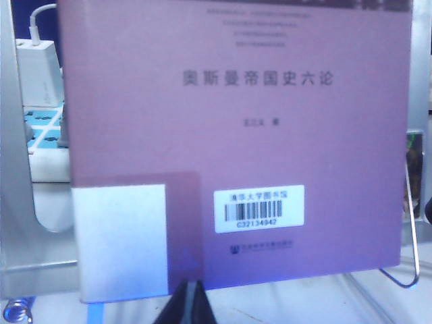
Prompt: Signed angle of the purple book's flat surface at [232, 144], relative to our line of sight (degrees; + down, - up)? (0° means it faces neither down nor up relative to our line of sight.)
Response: 6

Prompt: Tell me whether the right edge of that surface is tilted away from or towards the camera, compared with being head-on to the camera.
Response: Away.

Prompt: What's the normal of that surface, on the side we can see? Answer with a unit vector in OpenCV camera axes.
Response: [0.18, 0.16, -0.97]

